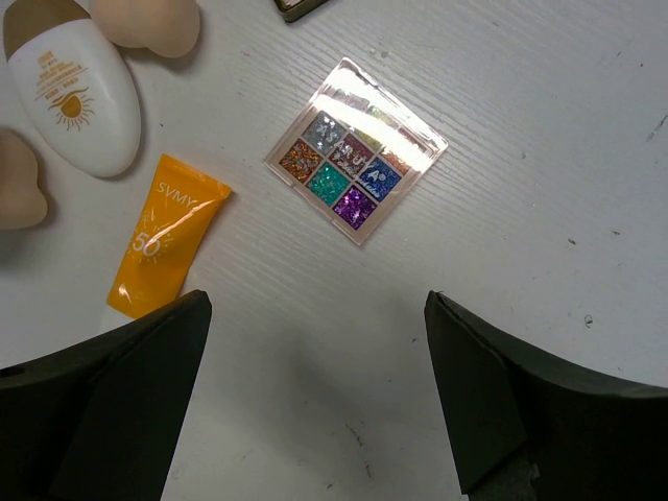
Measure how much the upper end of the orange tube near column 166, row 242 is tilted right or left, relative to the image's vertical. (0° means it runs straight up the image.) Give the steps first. Ends: upper column 198, row 169; lower column 132, row 318
Result: Right by 24°
